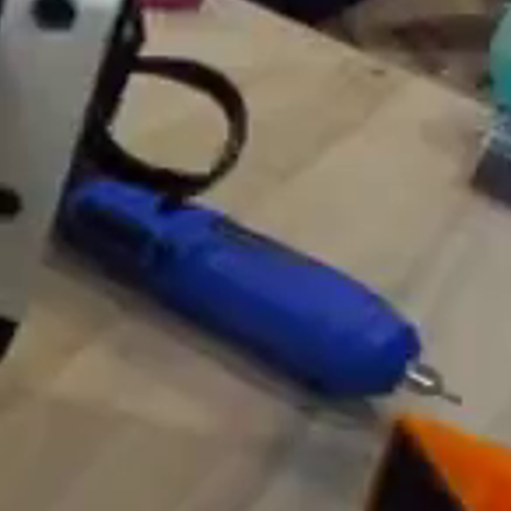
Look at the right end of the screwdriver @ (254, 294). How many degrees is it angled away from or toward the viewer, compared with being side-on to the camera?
9 degrees toward the viewer

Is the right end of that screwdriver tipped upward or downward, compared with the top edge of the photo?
Downward

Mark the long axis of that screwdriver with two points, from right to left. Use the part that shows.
(456, 401) and (68, 196)

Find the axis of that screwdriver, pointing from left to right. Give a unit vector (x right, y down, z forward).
(0.86, 0.48, -0.17)

